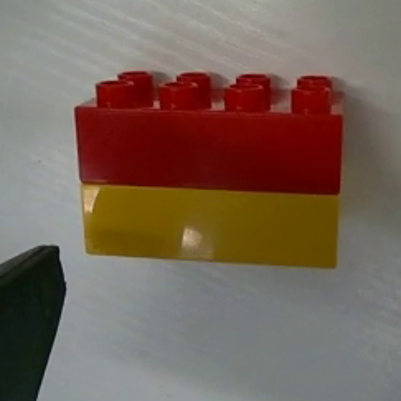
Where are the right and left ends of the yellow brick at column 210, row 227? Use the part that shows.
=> column 337, row 236 and column 79, row 217
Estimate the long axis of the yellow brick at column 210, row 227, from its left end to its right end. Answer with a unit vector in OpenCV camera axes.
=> x=0.98, y=0.07, z=-0.20
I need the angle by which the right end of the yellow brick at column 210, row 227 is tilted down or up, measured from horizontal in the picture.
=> 4° down.
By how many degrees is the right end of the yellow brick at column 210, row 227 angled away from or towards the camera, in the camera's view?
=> 11° towards.
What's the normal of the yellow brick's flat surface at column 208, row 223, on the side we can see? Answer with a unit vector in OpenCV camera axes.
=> x=-0.21, y=0.32, z=-0.92
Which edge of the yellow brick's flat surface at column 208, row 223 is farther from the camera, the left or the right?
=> Left.
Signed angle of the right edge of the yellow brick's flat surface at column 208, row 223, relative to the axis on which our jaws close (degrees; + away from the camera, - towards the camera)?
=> -6
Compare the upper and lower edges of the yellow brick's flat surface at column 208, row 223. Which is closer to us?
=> Upper.
